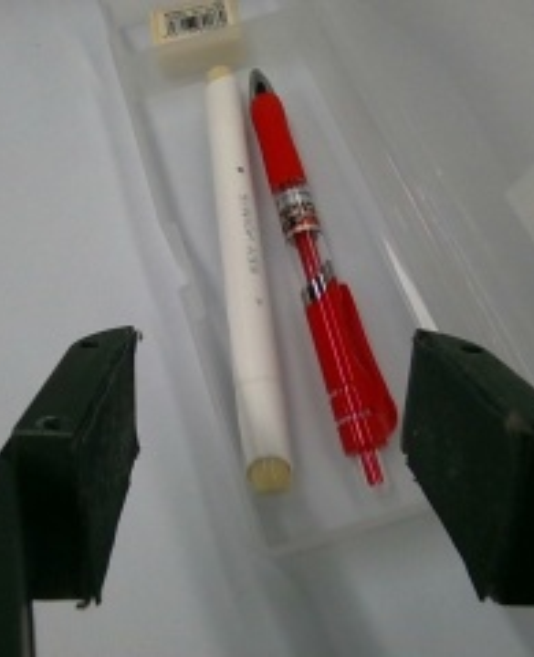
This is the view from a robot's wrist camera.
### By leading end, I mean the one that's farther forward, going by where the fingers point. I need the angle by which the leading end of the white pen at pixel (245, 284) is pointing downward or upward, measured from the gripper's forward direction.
48 deg upward

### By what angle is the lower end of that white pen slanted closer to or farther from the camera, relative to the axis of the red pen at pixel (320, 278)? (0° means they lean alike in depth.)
1 deg closer to the camera

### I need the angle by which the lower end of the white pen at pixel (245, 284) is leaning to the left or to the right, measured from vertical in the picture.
7 deg to the right

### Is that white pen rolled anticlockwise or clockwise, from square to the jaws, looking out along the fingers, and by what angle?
7 deg anticlockwise

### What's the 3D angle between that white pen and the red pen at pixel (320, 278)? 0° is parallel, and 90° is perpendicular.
7 deg

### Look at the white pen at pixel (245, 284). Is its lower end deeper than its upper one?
no

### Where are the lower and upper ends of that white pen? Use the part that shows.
(270, 492) and (218, 66)

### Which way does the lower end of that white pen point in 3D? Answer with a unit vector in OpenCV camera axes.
x=0.12, y=0.91, z=-0.40

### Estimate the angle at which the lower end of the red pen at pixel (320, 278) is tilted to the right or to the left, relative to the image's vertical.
18 deg to the right

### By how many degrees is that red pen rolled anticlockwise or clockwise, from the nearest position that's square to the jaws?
16 deg anticlockwise

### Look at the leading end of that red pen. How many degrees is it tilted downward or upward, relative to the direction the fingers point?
47 deg upward

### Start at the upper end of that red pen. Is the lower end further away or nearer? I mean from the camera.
nearer

